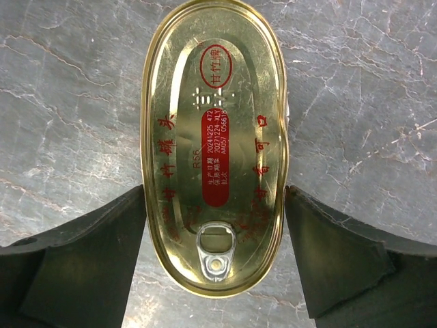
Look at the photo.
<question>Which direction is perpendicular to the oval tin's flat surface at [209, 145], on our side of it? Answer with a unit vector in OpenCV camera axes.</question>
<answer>(0.02, 0.16, -0.99)</answer>
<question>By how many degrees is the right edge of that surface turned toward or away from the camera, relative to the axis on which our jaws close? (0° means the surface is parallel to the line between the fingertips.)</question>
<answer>away by 1°</answer>
